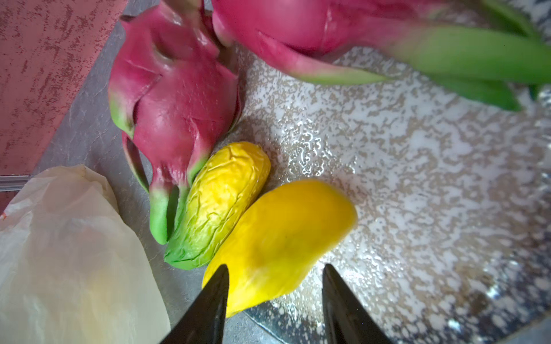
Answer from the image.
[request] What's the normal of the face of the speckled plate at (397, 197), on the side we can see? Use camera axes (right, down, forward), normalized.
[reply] (-0.48, 0.00, -0.88)
